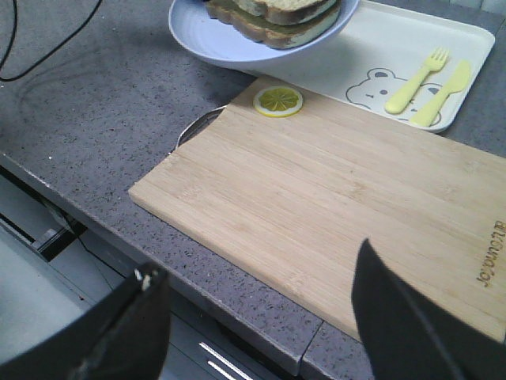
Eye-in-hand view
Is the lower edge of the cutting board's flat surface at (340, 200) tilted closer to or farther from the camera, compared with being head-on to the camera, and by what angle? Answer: closer to the camera by 40°
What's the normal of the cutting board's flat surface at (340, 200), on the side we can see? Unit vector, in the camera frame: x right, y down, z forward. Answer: [-0.03, -0.65, -0.76]
